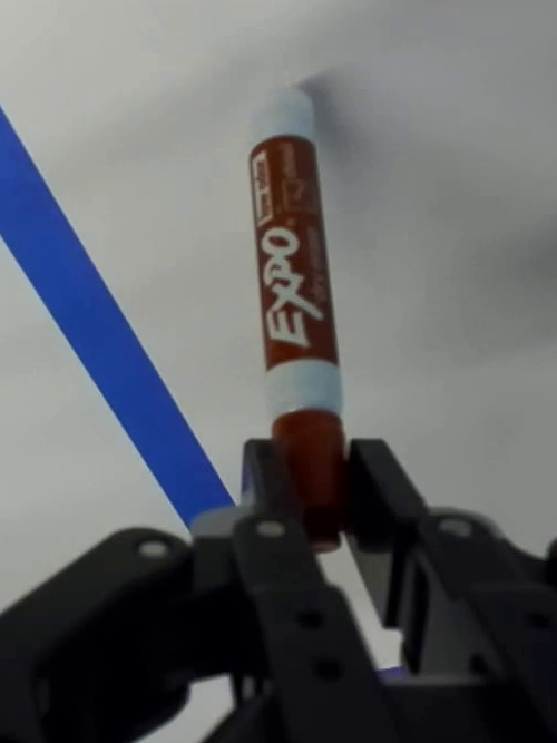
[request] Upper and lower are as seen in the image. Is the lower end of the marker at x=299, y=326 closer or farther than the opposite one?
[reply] closer
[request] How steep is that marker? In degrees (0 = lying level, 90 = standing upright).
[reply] 60 degrees
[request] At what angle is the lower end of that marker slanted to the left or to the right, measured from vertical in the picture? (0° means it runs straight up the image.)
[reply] 6 degrees right
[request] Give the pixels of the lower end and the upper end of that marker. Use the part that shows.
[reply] x=322, y=551 and x=275, y=90
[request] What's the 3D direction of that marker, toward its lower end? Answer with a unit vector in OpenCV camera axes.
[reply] (0.08, 0.88, -0.46)
